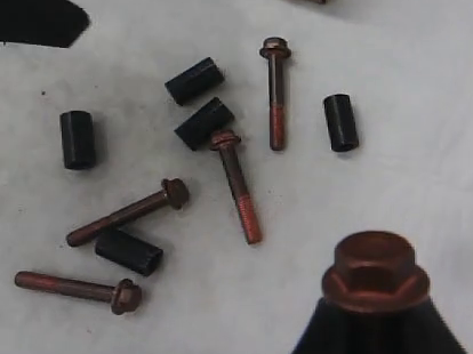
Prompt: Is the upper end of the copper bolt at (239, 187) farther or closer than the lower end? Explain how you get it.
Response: Ends: upper (221, 130); lower (256, 243)
Axis, lower to upper (right, down, forward): (-0.28, -0.92, 0.28)
Result: Farther

